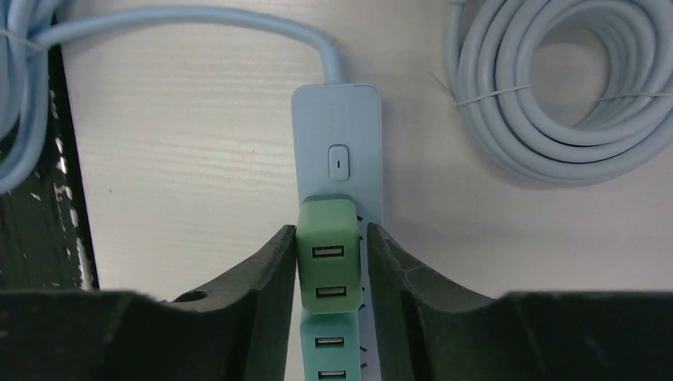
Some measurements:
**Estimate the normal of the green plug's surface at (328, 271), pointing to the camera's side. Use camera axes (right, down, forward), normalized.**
[0.03, 0.22, -0.97]

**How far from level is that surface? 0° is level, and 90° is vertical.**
4 deg

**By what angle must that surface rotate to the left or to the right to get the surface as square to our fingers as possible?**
turn it 2 deg to the left

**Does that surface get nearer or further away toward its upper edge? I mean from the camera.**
nearer

